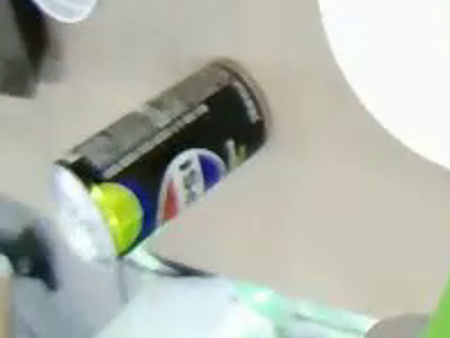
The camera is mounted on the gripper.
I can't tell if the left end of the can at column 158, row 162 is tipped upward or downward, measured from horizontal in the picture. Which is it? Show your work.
Ends: left column 62, row 233; right column 257, row 93
Result: Downward

